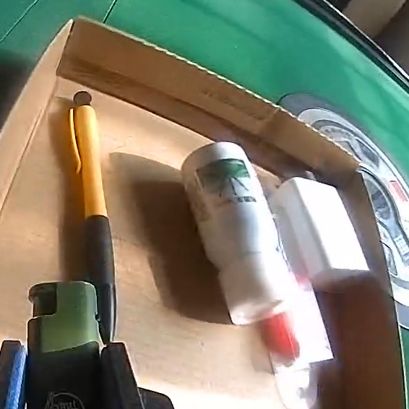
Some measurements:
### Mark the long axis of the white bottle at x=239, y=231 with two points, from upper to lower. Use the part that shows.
x=208, y=145 and x=265, y=318

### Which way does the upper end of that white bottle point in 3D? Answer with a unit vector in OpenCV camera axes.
[-0.29, -0.87, 0.39]

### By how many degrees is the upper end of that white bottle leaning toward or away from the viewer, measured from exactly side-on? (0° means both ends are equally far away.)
Away from the viewer by 19°.

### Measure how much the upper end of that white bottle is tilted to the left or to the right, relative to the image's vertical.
To the left by 18°.

